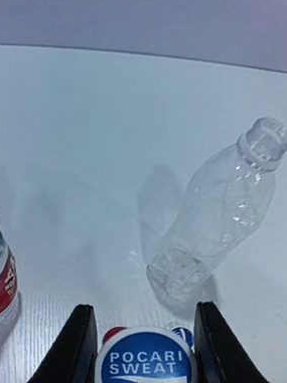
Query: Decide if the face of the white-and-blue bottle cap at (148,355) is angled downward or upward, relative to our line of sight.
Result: Up
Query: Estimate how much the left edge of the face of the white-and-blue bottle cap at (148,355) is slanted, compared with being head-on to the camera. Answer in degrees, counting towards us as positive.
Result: 6
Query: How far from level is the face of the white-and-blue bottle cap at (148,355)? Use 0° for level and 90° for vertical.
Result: 6 deg
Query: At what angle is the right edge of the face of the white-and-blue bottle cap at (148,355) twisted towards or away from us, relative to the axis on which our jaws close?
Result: 4 deg away
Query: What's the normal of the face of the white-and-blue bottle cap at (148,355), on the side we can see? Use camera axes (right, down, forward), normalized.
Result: [0.08, -0.59, -0.80]
